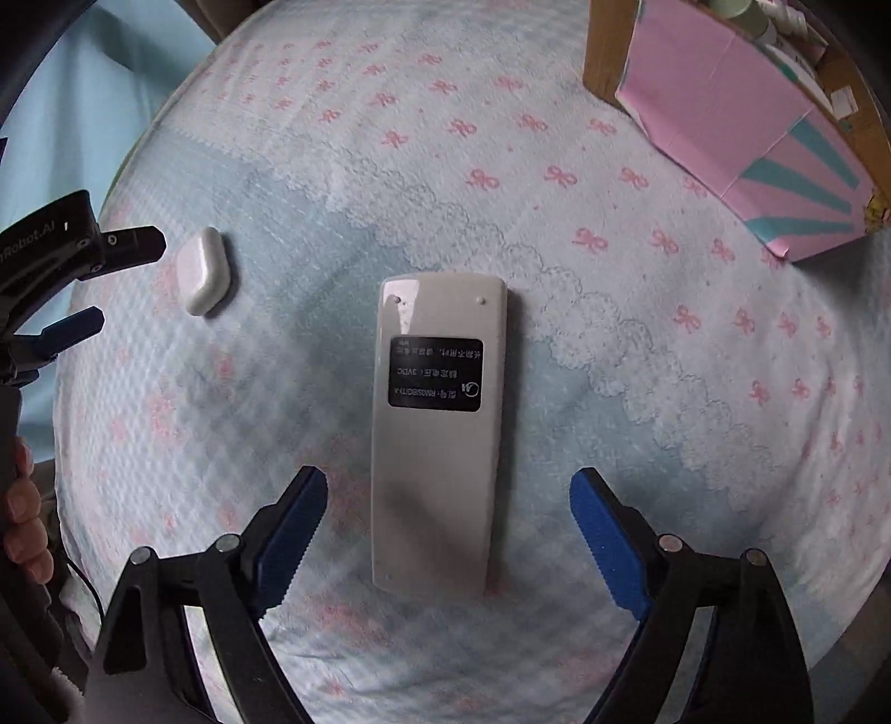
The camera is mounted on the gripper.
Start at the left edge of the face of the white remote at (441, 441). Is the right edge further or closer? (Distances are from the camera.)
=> closer
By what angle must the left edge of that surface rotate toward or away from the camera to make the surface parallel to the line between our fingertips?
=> turn it toward the camera by 9 degrees
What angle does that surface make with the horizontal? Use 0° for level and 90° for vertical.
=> 3 degrees
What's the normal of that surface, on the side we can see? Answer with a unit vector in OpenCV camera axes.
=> x=-0.15, y=-0.03, z=-0.99
